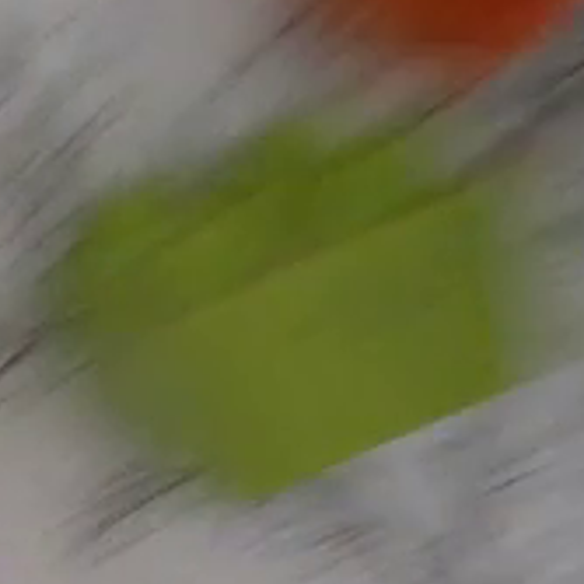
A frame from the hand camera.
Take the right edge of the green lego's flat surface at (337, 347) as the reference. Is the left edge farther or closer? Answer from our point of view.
closer

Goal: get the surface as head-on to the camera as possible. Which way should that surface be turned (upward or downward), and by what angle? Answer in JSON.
{"turn": "up", "degrees": 12}

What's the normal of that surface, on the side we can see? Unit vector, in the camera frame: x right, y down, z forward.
[0.50, 0.15, -0.85]

